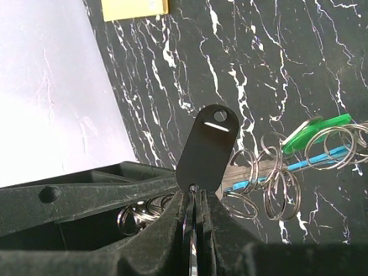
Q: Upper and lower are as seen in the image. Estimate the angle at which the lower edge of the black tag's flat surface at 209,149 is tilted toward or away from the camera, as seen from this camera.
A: Toward the camera by 7 degrees.
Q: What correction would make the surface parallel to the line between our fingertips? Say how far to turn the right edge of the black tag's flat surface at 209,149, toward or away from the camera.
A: Turn it away from the camera by 3 degrees.
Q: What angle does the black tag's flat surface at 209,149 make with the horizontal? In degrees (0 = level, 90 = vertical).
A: 57 degrees.
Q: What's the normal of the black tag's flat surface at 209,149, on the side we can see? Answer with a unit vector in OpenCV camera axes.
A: x=-0.09, y=-0.16, z=-0.98
